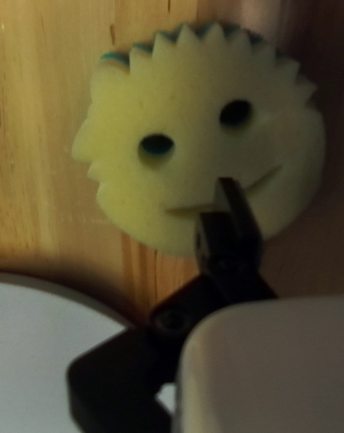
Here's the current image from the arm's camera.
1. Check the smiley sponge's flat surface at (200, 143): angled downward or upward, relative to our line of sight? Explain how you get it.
Normal (right, down, forward): [0.07, 0.47, -0.88]
Result: Downward
